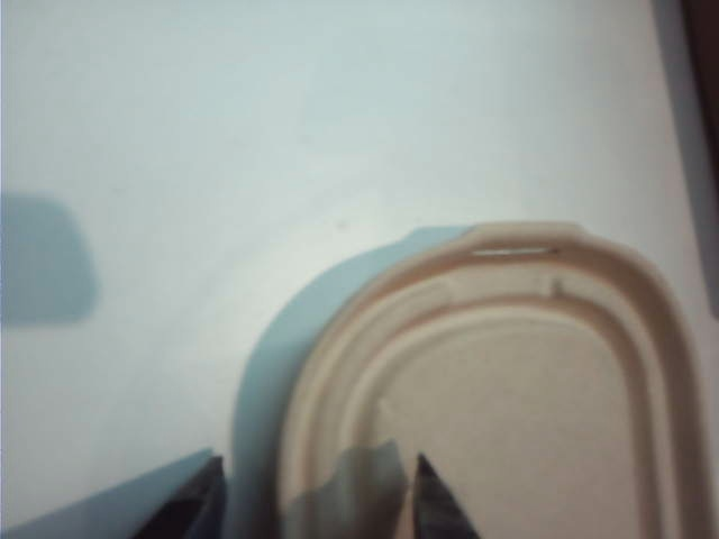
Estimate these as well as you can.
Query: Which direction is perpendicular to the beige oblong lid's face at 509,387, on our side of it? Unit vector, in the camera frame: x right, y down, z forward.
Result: x=0.38, y=-0.06, z=-0.92
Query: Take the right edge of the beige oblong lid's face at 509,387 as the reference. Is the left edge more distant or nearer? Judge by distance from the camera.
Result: Nearer
